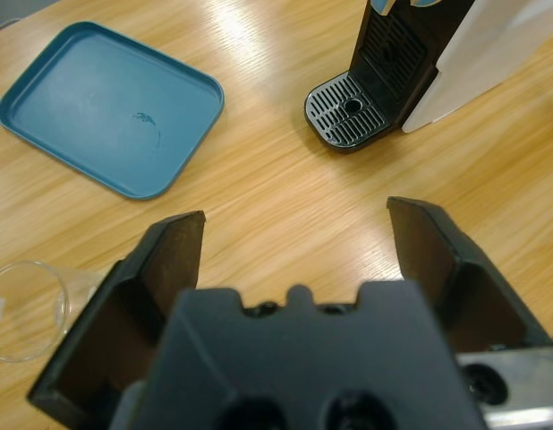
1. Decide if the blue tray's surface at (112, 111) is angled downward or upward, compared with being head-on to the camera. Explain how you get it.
Normal (right, down, forward): [-0.02, -0.27, -0.96]
Result: up
